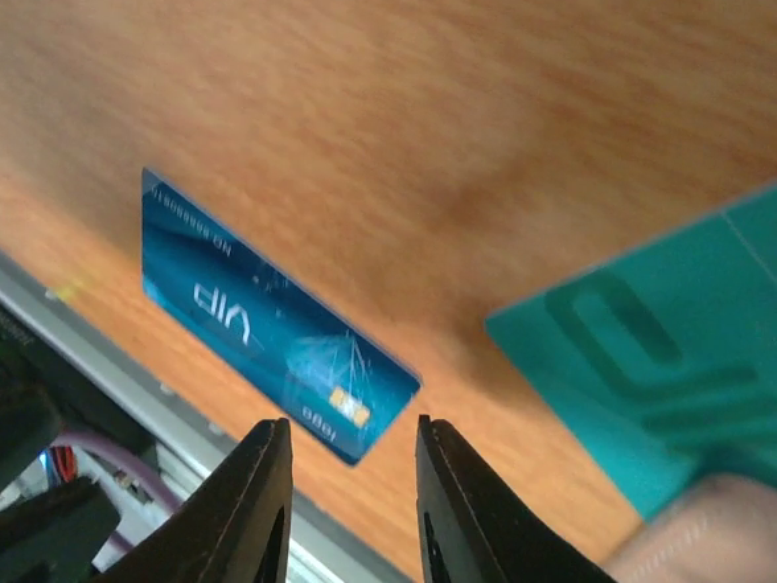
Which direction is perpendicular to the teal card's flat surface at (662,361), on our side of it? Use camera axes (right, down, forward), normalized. (-0.51, 0.54, -0.67)
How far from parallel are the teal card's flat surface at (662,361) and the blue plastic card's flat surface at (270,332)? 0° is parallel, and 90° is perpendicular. 1°
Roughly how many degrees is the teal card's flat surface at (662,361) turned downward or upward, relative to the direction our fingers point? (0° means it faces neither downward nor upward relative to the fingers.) 11° down
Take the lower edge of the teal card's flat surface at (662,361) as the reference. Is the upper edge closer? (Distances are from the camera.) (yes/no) yes
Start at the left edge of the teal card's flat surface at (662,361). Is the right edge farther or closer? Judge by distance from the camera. closer
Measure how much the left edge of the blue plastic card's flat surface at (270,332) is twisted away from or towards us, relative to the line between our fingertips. 33° away
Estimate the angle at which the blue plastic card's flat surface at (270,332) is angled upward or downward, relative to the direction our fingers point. 11° down
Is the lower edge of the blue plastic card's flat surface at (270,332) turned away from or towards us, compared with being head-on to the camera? away
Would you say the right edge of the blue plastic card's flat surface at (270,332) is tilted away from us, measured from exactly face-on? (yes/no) no
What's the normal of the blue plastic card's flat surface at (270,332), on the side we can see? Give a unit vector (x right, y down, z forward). (-0.50, 0.54, -0.67)
